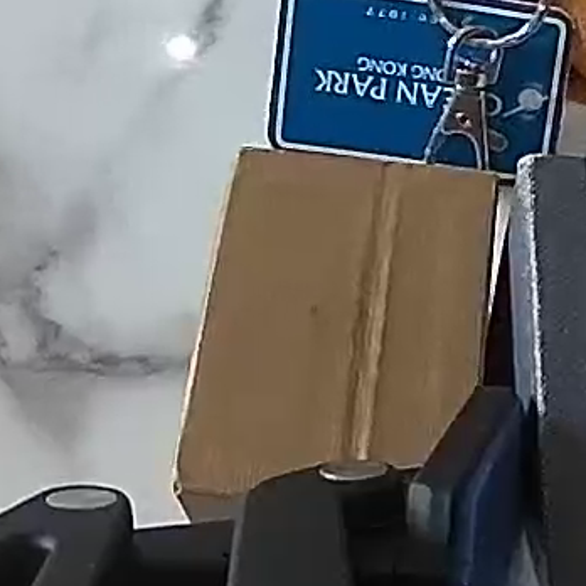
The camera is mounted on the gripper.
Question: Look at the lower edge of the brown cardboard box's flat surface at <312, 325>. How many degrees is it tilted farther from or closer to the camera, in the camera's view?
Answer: 26 deg closer to the camera

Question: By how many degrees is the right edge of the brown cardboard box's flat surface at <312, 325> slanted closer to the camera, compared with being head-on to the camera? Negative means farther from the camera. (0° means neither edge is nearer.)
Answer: 5

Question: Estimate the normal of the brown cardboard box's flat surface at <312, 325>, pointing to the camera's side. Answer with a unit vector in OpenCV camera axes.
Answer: x=-0.09, y=-0.46, z=-0.88

